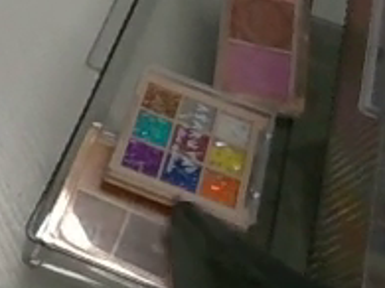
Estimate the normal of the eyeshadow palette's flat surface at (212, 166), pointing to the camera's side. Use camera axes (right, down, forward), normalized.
[0.35, -0.53, -0.77]
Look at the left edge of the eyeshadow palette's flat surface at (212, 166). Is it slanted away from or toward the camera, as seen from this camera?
toward the camera
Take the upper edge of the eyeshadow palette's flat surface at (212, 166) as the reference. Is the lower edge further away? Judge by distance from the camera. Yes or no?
no
